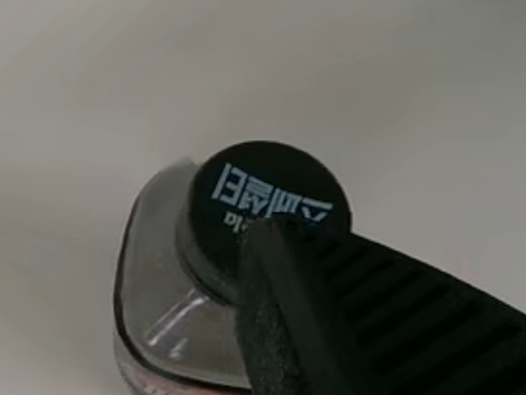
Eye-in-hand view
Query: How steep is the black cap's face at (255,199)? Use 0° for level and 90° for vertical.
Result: 3 degrees
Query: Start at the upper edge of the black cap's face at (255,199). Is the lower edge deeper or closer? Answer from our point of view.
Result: closer
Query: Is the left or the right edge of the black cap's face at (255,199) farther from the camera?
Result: the right edge
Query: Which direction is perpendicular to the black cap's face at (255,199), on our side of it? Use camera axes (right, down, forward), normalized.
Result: x=0.23, y=-0.32, z=-0.92
